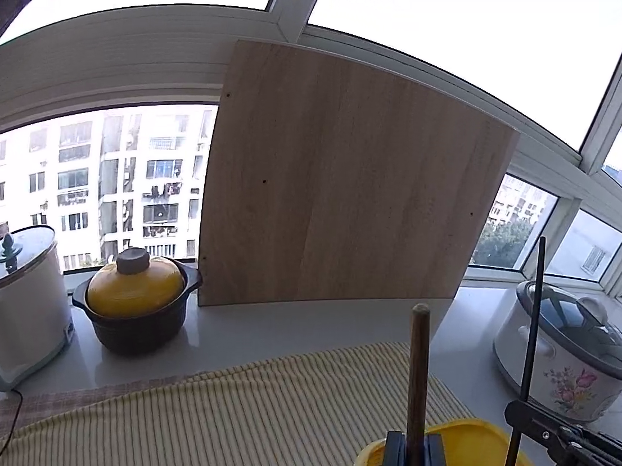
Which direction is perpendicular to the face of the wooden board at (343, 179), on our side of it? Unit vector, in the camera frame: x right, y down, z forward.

(0.30, 0.35, -0.89)

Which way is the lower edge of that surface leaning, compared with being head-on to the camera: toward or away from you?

away

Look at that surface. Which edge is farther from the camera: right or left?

right

